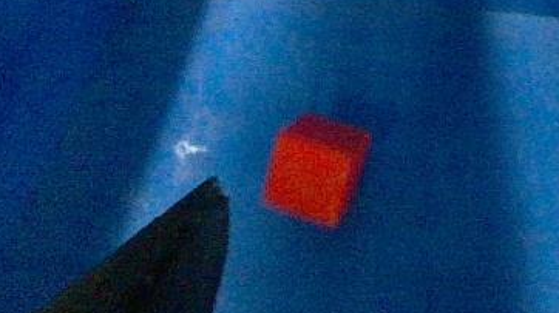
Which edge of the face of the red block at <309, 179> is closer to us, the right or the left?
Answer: right
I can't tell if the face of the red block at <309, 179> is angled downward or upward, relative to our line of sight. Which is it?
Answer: down
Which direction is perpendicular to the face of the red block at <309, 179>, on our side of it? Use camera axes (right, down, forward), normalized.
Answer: (-0.38, 0.45, -0.81)
